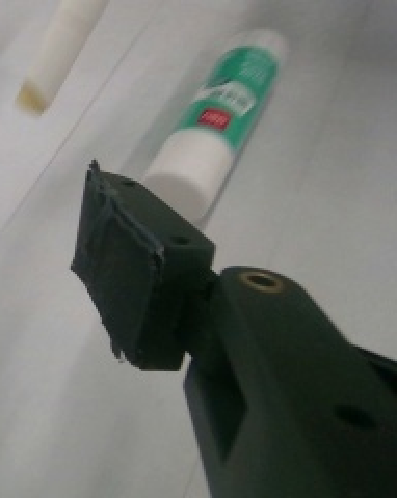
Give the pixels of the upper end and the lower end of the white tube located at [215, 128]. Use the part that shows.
[272, 31] and [167, 210]

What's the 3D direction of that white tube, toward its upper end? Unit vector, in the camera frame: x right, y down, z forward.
[0.34, -0.73, 0.59]

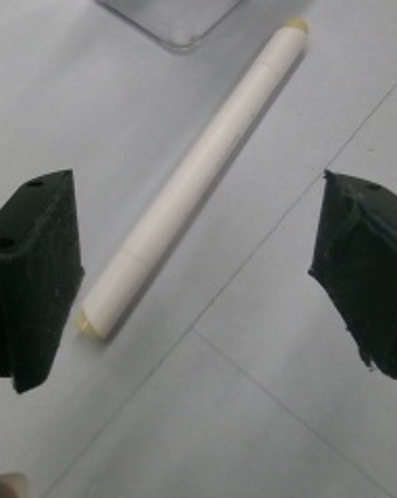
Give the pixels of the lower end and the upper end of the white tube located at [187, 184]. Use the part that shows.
[84, 332] and [302, 19]

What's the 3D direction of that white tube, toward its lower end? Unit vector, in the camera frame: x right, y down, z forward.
[-0.52, 0.80, -0.29]

